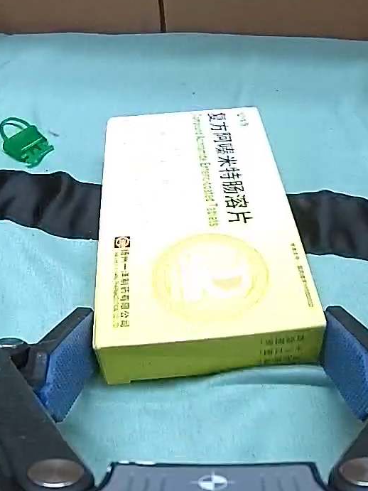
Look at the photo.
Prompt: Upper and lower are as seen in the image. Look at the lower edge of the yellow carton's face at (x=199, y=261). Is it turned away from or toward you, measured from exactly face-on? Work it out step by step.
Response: Normal (right, down, forward): (-0.07, -0.69, -0.72)
Result: Toward me.

